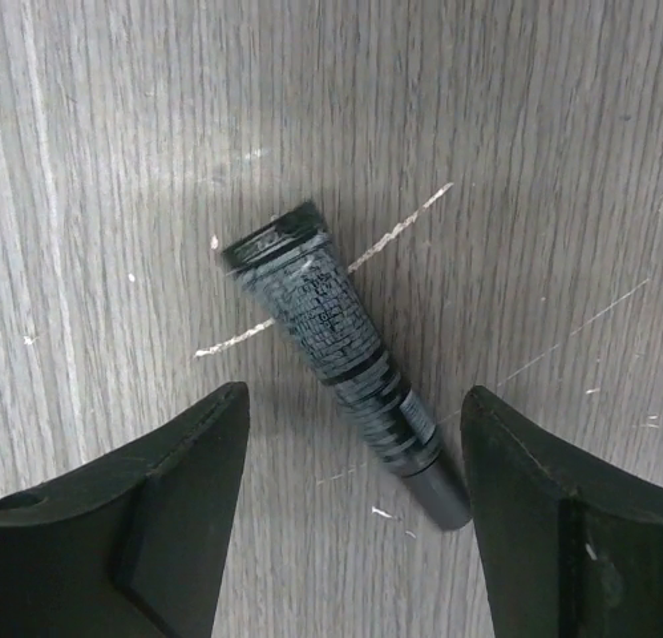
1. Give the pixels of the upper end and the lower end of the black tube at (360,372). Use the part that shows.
(264,224) and (460,527)
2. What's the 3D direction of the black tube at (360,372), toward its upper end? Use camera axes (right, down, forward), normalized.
x=-0.51, y=-0.80, z=-0.33
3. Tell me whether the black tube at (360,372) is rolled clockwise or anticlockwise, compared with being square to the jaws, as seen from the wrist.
Anticlockwise
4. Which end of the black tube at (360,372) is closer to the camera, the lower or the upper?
The upper end
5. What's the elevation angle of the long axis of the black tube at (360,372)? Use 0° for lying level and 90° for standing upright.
3°
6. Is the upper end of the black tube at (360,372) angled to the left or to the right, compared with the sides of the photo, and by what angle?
To the left by 33°
